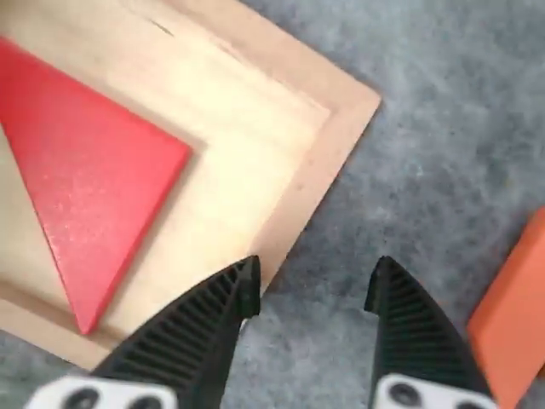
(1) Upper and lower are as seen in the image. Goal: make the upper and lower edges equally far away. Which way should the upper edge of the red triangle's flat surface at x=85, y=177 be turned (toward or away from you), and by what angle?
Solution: turn it 6° away from me
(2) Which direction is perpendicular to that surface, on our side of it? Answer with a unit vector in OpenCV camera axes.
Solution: x=-0.01, y=0.16, z=-0.99
